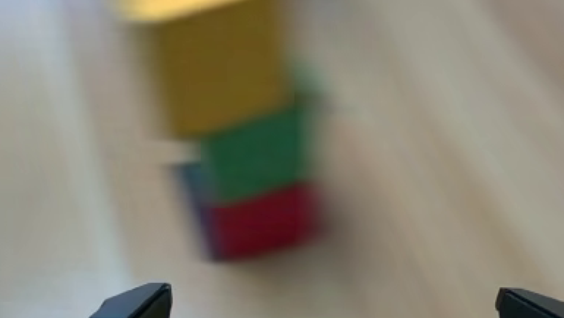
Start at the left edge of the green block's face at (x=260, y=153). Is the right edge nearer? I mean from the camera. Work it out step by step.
Normal (right, down, forward): x=0.33, y=0.71, z=-0.62
Result: no
